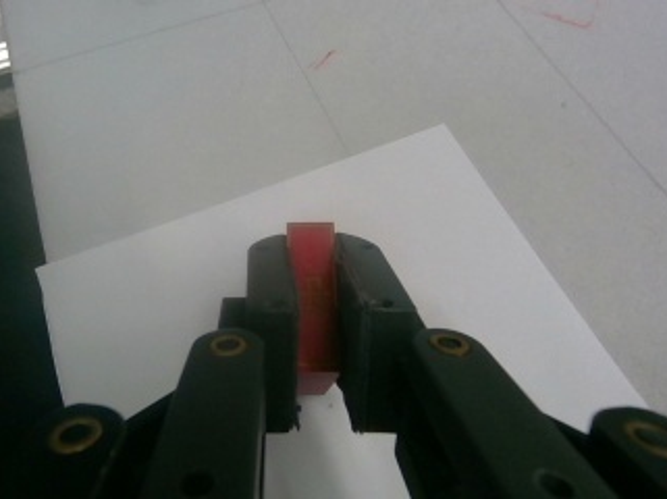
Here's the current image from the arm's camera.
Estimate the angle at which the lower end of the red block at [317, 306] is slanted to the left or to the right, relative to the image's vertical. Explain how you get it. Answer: Ends: lower [319, 394]; upper [316, 222]
Result: 1° right
